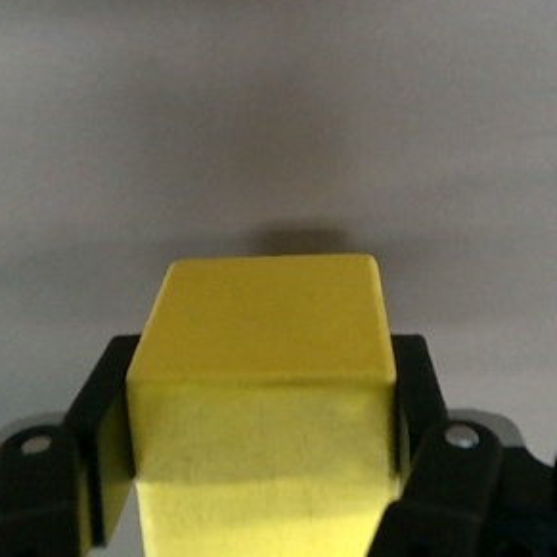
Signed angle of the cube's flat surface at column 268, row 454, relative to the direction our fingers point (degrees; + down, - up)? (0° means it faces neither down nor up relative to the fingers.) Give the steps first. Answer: Normal (right, down, forward): x=-0.07, y=0.43, z=-0.90
Fingers: x=0.04, y=-0.34, z=0.94
Result: 6
